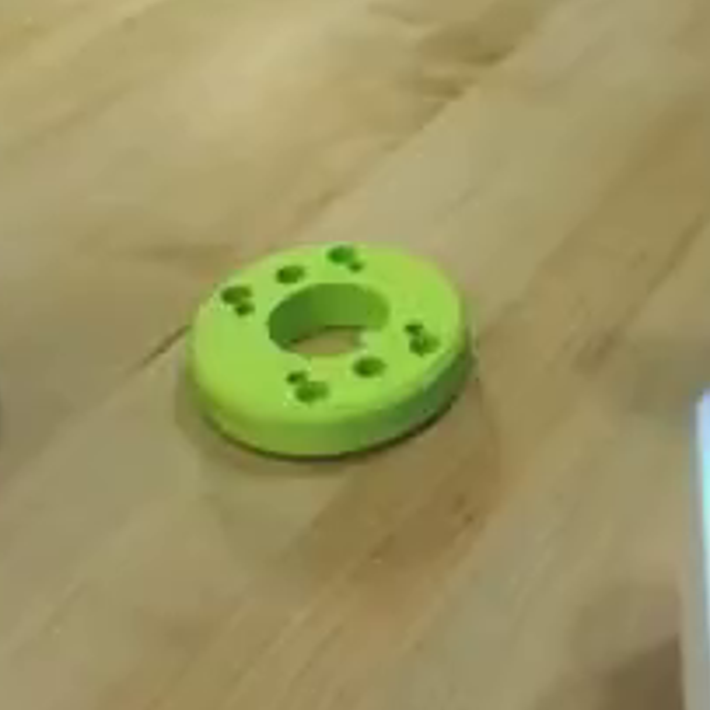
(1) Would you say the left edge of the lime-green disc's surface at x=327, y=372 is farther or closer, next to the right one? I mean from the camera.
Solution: Farther
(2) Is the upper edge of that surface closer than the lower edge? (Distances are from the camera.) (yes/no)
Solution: No
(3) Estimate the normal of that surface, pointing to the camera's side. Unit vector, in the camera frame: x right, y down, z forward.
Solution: (-0.11, -0.75, -0.66)
